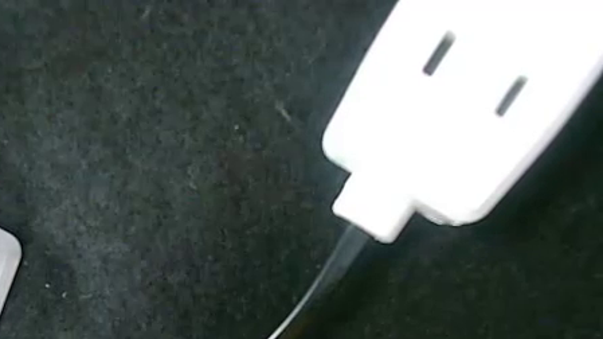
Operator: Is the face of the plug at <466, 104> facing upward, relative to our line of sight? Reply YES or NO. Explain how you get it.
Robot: Normal (right, down, forward): x=-0.17, y=-0.08, z=-0.98
Result: YES
